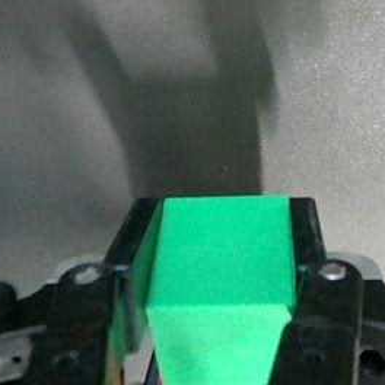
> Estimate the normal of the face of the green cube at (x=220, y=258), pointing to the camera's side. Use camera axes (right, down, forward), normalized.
[-0.09, -0.69, -0.72]
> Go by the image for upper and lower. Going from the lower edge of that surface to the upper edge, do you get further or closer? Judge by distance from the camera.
Further.
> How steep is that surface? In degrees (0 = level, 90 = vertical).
88 degrees.
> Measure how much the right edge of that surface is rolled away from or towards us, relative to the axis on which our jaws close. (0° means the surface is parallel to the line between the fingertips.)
0 degrees.
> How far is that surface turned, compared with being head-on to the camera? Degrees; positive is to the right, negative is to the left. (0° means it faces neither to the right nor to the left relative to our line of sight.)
-4
